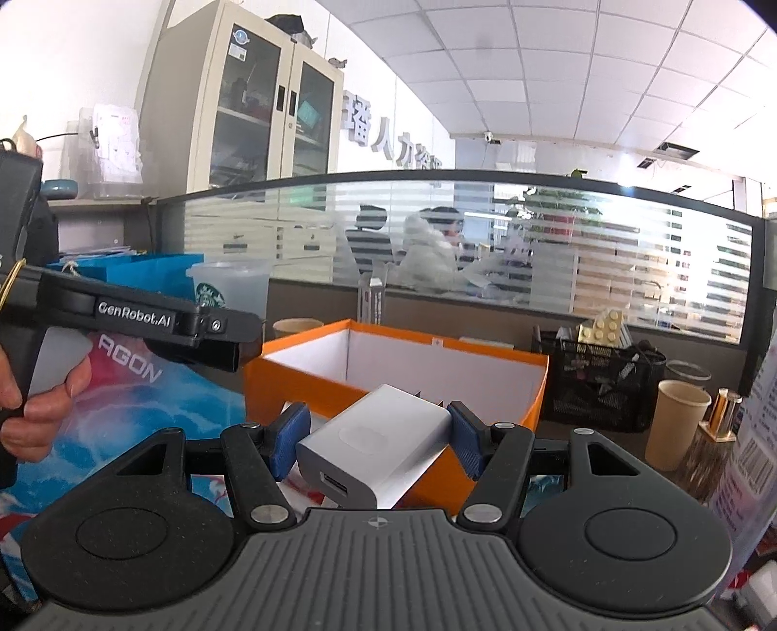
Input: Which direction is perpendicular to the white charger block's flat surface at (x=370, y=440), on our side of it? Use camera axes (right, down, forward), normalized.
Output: (0.06, -0.89, -0.45)
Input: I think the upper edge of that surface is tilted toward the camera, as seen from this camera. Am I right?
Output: no
